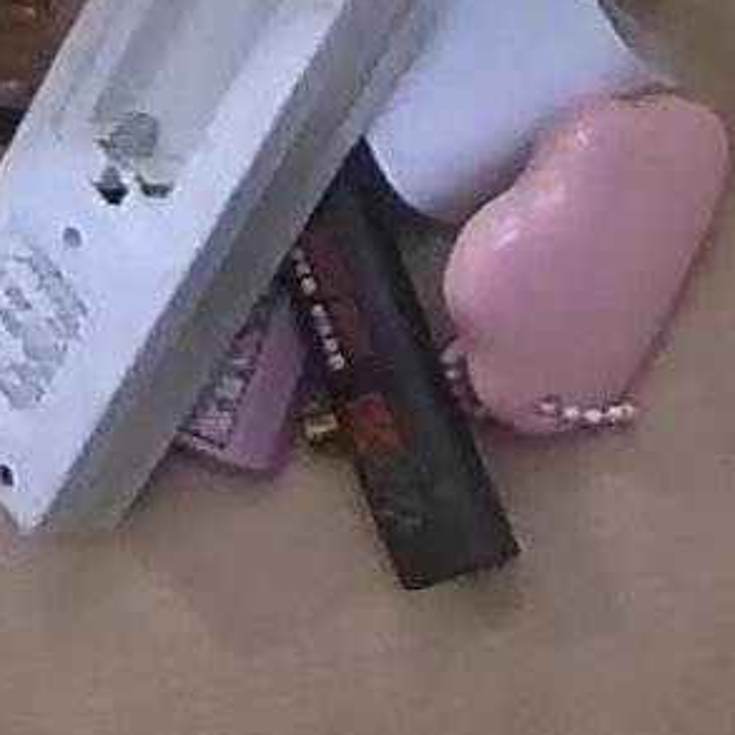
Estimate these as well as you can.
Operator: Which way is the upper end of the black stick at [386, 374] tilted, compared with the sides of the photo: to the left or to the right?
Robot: Left
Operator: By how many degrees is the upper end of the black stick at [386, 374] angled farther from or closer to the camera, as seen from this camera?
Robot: 2 degrees closer
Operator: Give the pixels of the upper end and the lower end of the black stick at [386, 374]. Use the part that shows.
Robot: [322, 163] and [456, 581]
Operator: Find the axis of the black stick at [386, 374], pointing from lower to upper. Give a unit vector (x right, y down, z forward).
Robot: x=-0.27, y=-0.96, z=-0.02
